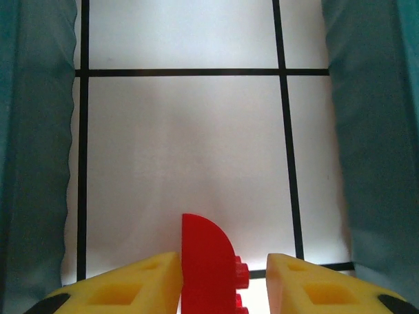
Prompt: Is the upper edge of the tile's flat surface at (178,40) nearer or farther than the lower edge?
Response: farther

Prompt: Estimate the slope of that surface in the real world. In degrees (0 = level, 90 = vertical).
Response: 1 degree

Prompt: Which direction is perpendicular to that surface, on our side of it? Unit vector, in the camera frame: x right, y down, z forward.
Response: [0.07, -0.17, -0.98]

